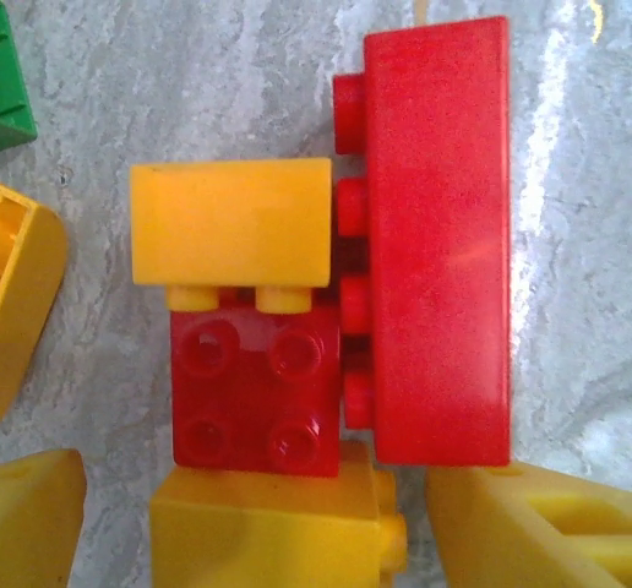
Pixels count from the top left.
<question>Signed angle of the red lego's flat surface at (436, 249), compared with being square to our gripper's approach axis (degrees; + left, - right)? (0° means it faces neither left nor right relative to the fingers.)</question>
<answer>11</answer>
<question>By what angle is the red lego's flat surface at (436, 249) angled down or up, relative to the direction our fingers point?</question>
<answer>19° up.</answer>
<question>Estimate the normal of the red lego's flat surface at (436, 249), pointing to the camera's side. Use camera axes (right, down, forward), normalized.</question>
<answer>[-0.05, 0.10, -0.99]</answer>
